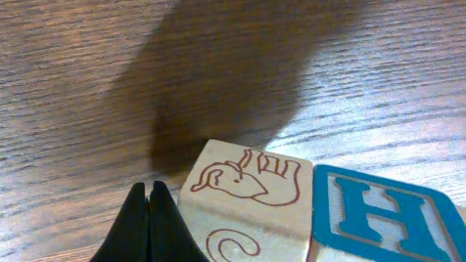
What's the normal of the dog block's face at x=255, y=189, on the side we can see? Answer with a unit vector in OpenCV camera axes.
[0.11, -0.78, -0.61]

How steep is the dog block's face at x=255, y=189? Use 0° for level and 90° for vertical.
82 degrees

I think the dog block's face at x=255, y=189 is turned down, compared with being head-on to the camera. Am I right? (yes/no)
No

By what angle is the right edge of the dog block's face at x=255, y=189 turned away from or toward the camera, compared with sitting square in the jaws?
Toward by 2 degrees

